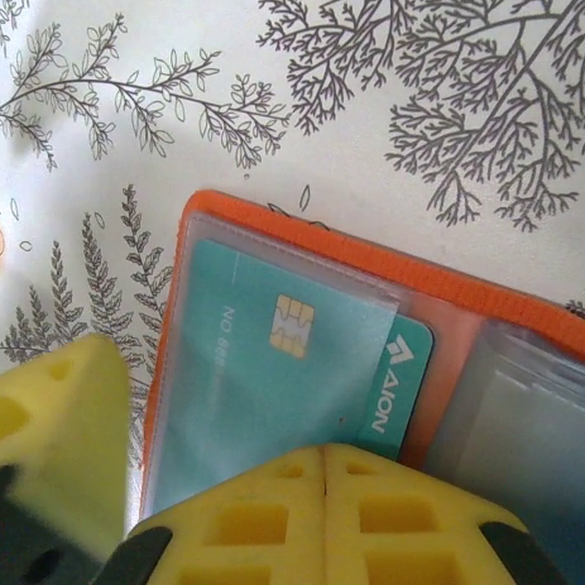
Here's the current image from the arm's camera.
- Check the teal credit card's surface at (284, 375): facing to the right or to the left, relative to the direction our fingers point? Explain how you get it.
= Normal (right, down, forward): (-0.55, 0.14, -0.83)
Fingers: (0.04, -0.44, 0.90)
Result: to the left
